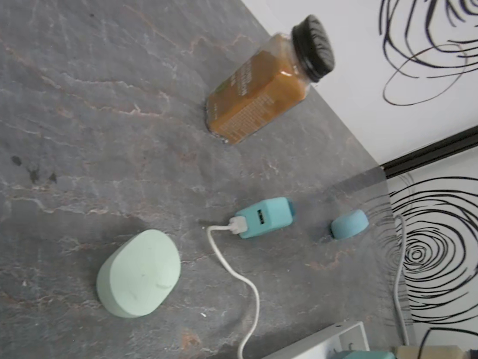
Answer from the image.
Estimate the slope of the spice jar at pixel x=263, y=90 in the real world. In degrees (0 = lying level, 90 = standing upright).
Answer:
87 deg
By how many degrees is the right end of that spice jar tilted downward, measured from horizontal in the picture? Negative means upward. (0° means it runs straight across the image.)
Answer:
-39
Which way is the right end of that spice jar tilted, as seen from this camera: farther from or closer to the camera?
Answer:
closer
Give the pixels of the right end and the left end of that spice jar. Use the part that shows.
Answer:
x=327, y=37 and x=211, y=132
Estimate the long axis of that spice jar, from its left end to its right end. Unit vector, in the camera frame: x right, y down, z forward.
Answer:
[0.77, -0.42, -0.48]
